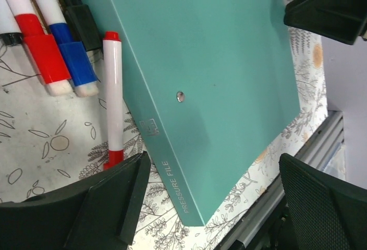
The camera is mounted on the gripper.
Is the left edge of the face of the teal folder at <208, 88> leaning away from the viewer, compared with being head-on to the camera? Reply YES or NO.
NO
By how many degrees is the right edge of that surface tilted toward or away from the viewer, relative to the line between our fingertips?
49 degrees away from the viewer
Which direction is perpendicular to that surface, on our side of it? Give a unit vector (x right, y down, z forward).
x=0.65, y=0.02, z=-0.76
